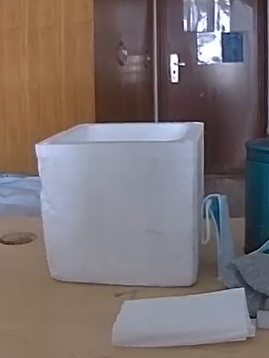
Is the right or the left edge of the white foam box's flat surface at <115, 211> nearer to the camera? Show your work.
Normal (right, down, forward): [-0.18, 0.24, -0.95]
Result: right

